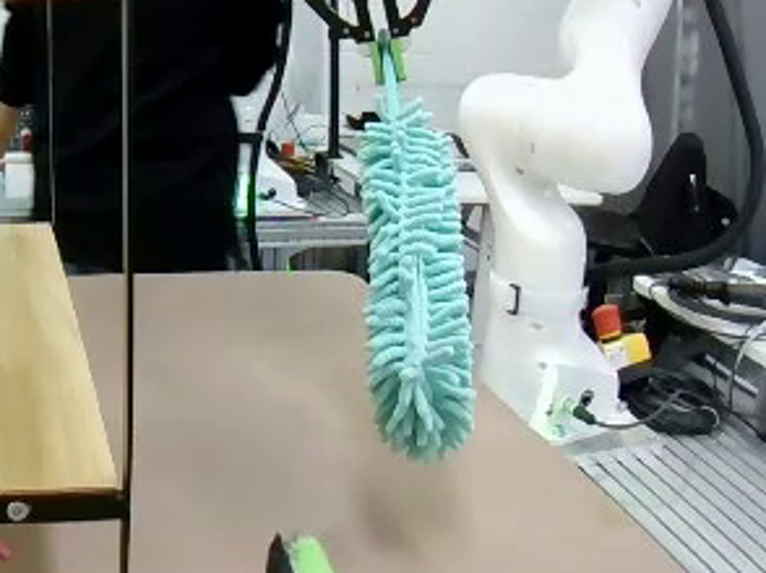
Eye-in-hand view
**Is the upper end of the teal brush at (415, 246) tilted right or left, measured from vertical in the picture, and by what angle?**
left by 4 degrees

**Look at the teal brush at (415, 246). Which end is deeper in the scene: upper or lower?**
the upper end

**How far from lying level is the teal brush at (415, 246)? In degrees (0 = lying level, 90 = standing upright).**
35 degrees

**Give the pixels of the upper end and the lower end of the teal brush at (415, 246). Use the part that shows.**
(392, 34) and (423, 459)

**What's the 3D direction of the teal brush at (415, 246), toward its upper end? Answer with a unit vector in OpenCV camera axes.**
[-0.02, -0.78, 0.62]

